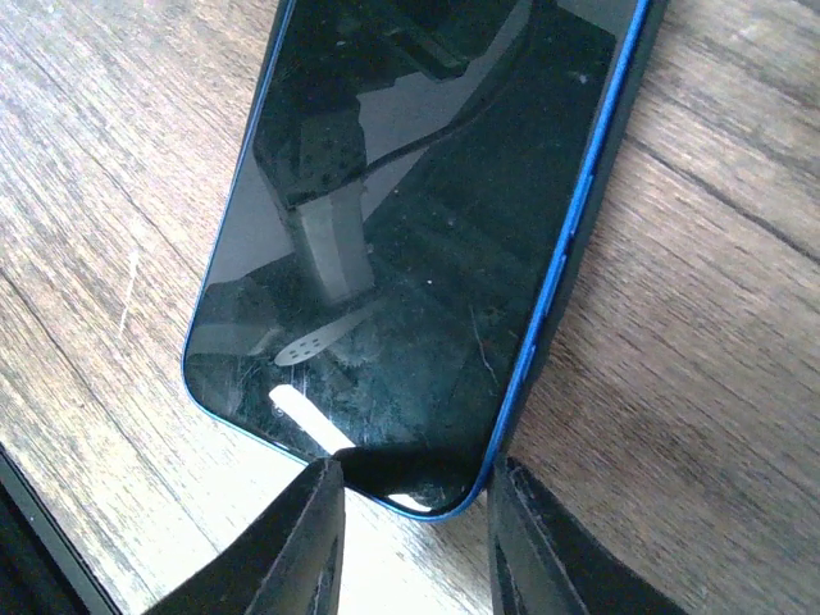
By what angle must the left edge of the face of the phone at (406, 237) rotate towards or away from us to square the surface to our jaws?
Turn it towards us by 19 degrees.
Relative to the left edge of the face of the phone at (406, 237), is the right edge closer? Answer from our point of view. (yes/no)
Yes.
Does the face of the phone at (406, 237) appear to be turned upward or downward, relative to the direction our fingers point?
Upward.
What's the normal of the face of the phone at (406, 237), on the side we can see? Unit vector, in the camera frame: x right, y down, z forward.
(-0.34, -0.01, -0.94)
